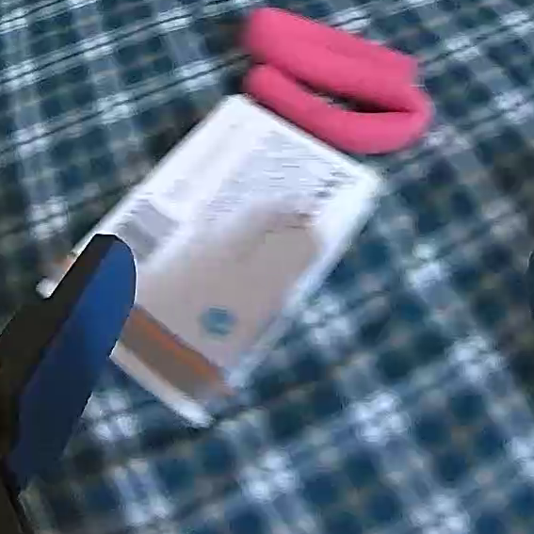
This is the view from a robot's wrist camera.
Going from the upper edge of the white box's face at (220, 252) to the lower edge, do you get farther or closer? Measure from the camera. Closer
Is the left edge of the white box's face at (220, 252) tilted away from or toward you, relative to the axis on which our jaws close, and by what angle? Toward me by 2°
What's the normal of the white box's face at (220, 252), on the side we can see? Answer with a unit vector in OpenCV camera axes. [-0.04, -0.39, -0.92]
